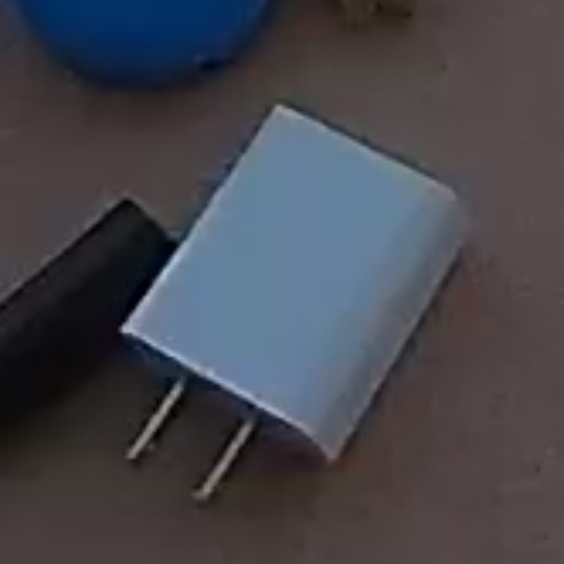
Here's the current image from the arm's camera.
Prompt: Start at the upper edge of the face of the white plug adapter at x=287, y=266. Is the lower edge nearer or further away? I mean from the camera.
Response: nearer

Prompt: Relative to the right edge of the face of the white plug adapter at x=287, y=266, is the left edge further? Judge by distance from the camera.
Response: yes

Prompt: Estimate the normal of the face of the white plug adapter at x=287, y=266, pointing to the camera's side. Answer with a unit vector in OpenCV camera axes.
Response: [-0.14, -0.34, -0.93]

